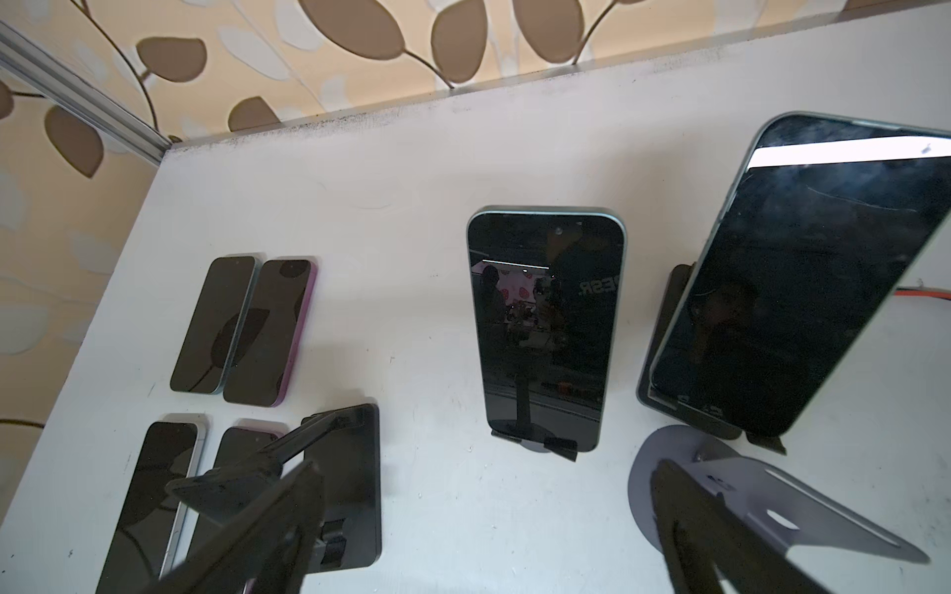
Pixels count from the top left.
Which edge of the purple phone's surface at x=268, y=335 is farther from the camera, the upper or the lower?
The upper edge
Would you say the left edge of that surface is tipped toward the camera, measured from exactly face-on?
No
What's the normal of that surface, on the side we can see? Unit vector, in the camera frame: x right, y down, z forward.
(-0.23, -0.34, -0.91)
